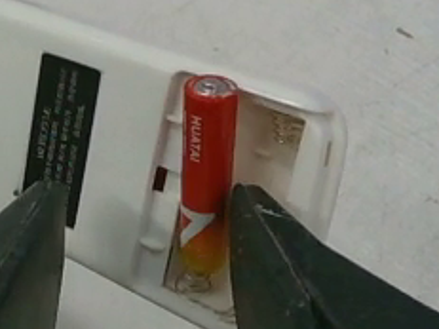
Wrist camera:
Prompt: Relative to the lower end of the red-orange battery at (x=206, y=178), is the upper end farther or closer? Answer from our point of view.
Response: Closer.

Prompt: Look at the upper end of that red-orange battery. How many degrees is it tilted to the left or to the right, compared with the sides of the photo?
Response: To the right by 2 degrees.

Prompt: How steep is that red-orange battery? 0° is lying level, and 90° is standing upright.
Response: 49 degrees.

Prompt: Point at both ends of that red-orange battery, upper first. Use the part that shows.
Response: (x=210, y=76) and (x=202, y=282)

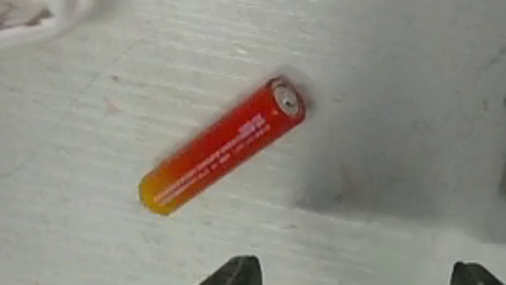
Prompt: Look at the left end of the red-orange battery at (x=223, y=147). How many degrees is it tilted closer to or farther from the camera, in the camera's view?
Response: Farther from the camera by 38 degrees.

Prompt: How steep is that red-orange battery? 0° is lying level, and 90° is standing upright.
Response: 1 degree.

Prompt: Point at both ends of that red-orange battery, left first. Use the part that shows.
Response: (x=145, y=206) and (x=299, y=90)

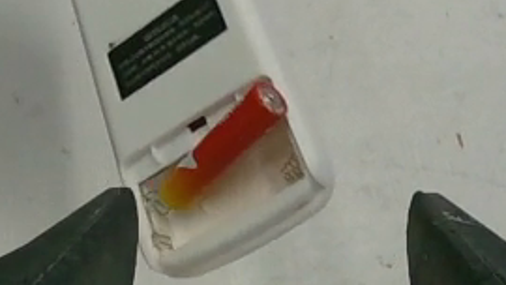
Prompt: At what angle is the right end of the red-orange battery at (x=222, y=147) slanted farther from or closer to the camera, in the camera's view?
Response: Closer to the camera by 31 degrees.

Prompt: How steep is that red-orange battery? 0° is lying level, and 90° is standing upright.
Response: 49 degrees.

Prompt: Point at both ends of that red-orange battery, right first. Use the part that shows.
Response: (x=278, y=91) and (x=164, y=204)

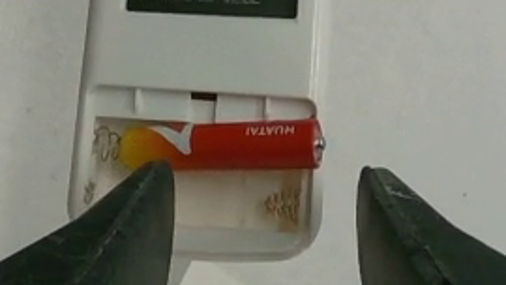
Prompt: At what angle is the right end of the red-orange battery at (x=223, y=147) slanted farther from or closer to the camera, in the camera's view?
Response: Closer to the camera by 9 degrees.

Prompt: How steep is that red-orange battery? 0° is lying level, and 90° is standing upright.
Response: 42 degrees.

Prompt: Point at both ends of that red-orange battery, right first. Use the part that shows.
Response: (x=323, y=147) and (x=120, y=146)

